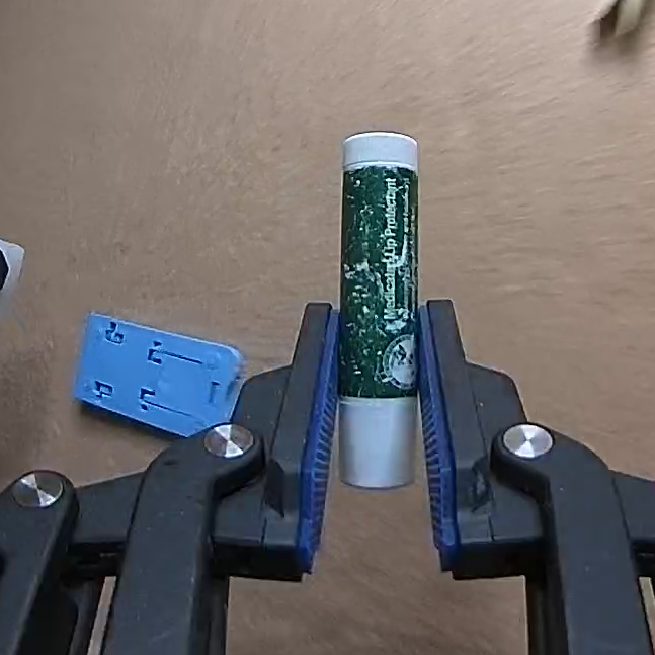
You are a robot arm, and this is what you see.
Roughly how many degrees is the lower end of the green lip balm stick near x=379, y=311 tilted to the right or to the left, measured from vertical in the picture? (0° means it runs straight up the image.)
To the left by 1°.
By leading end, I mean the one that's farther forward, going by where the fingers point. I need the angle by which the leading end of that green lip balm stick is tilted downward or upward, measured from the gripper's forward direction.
Upward by 54°.
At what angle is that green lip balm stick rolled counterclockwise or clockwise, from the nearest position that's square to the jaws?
Clockwise by 2°.
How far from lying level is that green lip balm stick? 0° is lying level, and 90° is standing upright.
3°.
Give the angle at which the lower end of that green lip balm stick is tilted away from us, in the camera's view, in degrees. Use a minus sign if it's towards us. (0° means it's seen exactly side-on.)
-7
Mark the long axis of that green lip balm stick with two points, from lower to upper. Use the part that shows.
x=375, y=490 and x=383, y=131
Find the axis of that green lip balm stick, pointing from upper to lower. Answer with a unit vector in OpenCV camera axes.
[-0.04, 1.00, -0.09]
